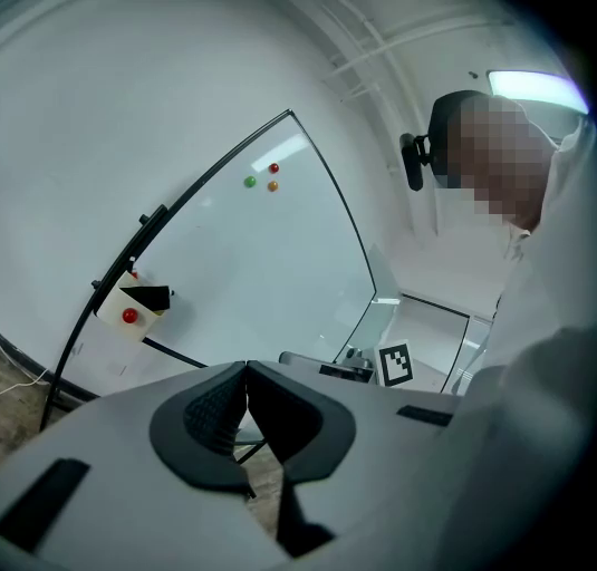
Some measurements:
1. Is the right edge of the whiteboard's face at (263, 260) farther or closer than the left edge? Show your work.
Normal (right, down, forward): (0.69, 0.26, -0.68)
Result: farther
